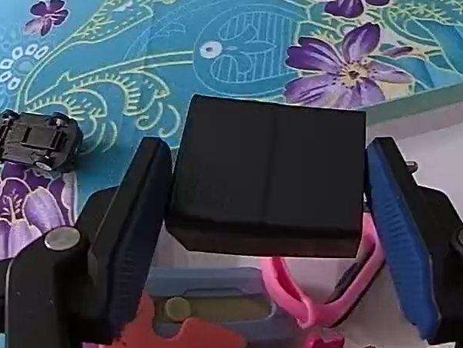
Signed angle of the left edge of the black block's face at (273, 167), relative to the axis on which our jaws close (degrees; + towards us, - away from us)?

-1

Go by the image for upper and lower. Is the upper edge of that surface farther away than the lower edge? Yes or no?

Yes

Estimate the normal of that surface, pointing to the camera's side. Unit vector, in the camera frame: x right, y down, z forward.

x=-0.07, y=-0.44, z=-0.89

